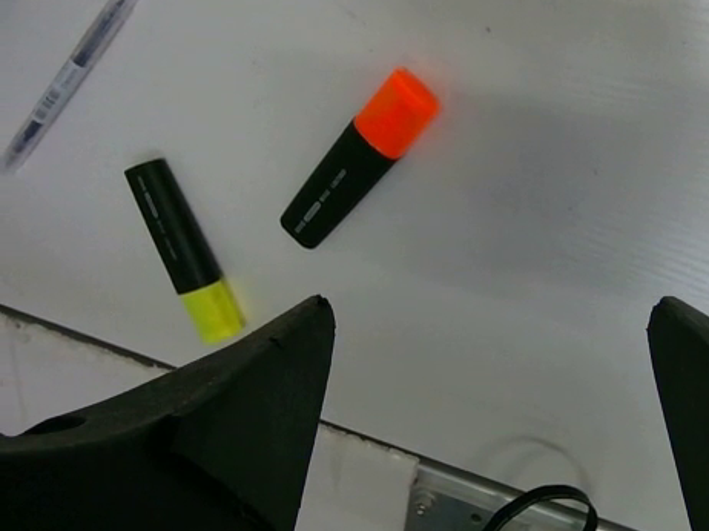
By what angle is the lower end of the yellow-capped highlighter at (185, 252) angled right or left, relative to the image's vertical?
Right by 27°.
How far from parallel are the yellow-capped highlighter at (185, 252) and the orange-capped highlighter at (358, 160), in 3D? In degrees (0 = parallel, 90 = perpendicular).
64°.
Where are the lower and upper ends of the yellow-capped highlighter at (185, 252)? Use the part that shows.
(228, 337) and (141, 164)
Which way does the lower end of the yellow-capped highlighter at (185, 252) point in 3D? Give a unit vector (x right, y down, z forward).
(0.40, 0.90, 0.18)
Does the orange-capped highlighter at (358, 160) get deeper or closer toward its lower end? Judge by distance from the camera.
Deeper.
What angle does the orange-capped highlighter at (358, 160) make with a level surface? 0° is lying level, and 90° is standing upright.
2°.
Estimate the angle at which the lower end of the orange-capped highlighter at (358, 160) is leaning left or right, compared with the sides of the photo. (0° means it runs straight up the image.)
Left by 39°.
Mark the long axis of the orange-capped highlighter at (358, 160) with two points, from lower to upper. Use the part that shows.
(294, 239) and (421, 82)
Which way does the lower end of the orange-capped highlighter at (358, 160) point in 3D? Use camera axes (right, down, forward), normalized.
(-0.51, 0.58, 0.63)
